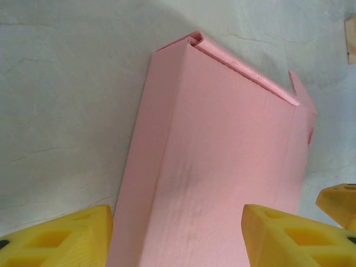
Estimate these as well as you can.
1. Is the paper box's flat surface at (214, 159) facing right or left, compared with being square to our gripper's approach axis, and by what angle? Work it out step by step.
Normal (right, down, forward): x=0.59, y=0.09, z=-0.80
Fingers: x=-0.02, y=-0.44, z=0.90
Result: right by 37 degrees
